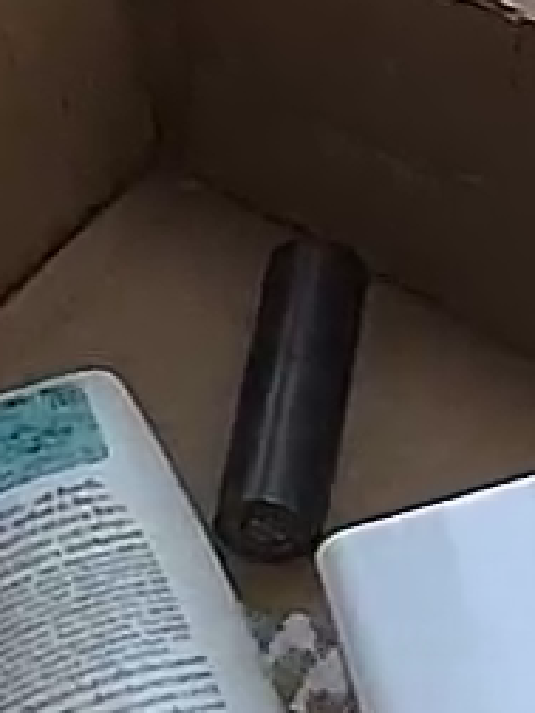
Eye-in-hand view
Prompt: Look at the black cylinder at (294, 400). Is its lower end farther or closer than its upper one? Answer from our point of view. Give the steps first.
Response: Ends: lower (264, 560); upper (323, 240)
Axis, upper to lower (right, down, forward): [-0.16, 0.79, -0.60]
Result: closer

